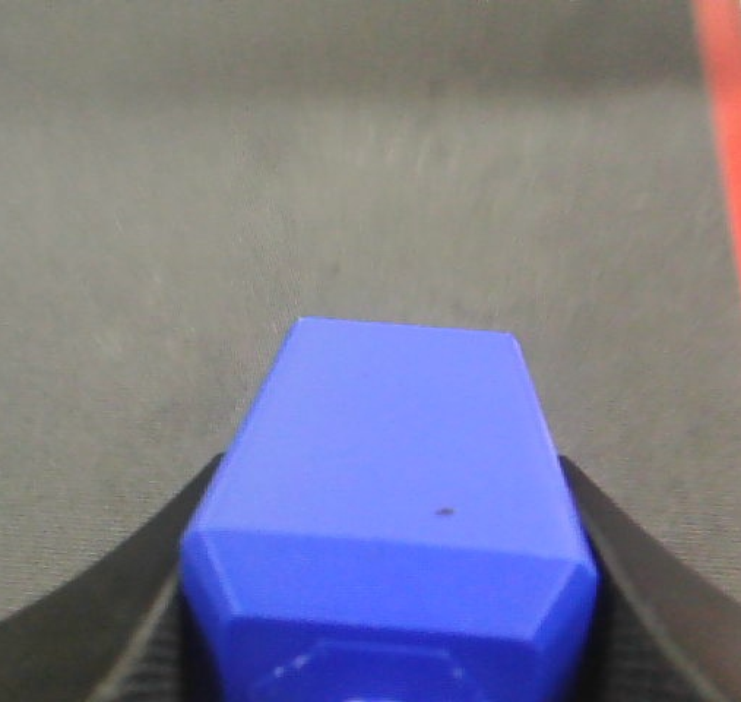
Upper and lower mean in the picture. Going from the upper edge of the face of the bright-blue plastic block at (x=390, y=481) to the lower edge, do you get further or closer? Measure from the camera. Closer.
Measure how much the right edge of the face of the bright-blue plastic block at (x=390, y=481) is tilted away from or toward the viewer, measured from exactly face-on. 4 degrees away.
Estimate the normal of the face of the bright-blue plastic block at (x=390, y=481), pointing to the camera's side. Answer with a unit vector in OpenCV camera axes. (0.03, -0.90, -0.44)
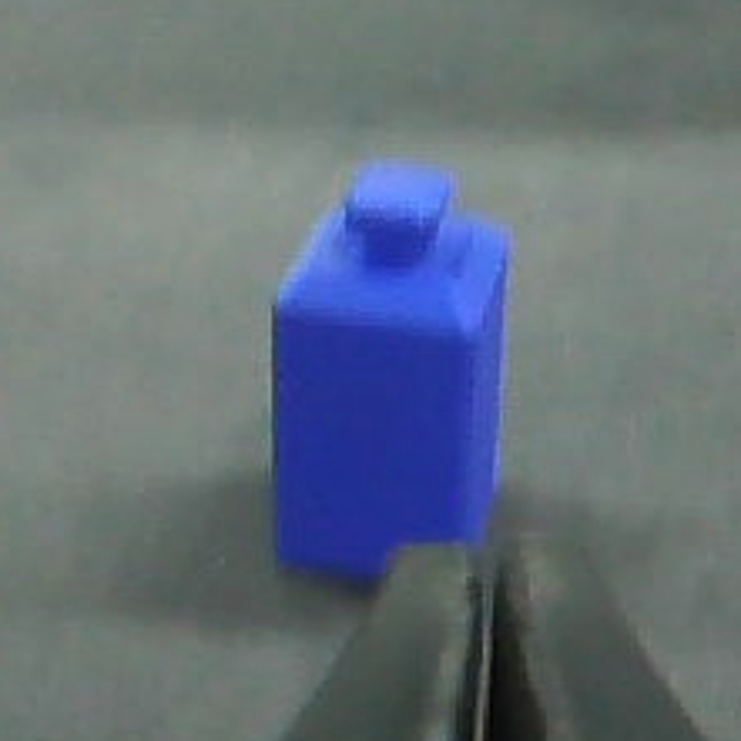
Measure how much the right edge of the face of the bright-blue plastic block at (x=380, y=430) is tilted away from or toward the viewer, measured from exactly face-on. 15 degrees toward.
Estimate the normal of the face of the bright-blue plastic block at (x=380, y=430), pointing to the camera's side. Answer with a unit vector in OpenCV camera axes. (-0.23, 0.50, -0.84)
